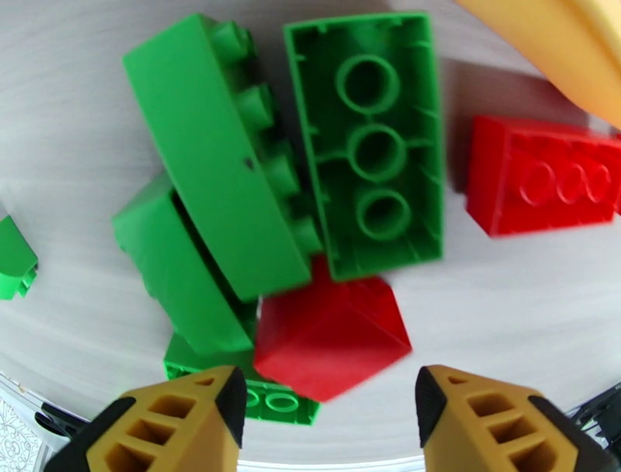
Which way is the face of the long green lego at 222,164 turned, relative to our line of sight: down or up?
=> down
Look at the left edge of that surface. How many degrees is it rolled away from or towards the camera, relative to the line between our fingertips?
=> 2 deg towards
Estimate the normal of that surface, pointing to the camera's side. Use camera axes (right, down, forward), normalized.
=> [0.01, 0.48, -0.88]
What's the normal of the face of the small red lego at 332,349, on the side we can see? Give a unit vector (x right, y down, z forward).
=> [0.03, 0.46, -0.88]
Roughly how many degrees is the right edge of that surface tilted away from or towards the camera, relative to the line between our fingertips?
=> 3 deg away
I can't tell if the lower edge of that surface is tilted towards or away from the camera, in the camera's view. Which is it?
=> away
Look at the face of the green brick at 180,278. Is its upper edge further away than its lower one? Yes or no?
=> no
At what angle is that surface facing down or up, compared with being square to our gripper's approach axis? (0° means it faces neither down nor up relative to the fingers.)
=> 1 deg up
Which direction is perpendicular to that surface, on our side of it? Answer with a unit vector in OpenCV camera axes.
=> [0.02, 0.47, -0.88]
